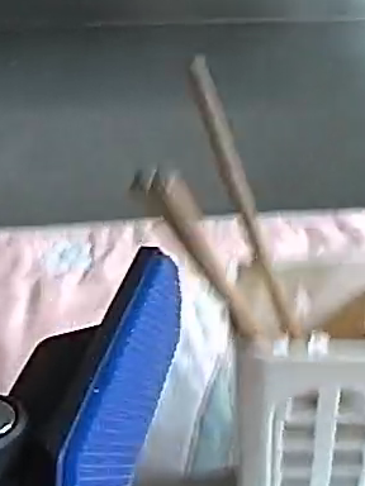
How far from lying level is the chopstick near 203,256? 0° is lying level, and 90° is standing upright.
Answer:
63 degrees
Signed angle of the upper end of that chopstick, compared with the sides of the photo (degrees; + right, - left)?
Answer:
-33
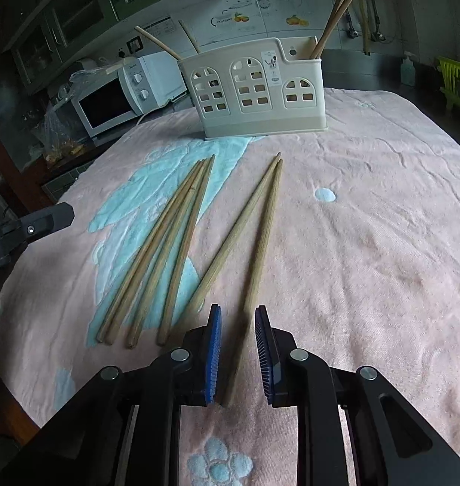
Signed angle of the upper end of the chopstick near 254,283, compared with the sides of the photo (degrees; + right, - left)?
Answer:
13
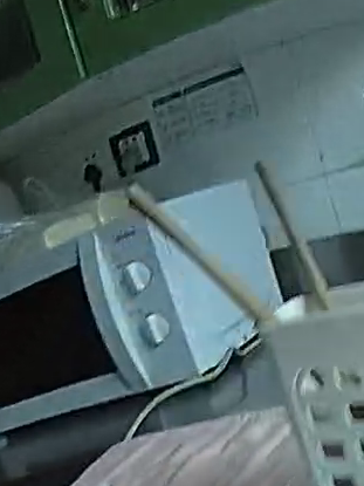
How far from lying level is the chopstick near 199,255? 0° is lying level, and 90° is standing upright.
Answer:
64 degrees
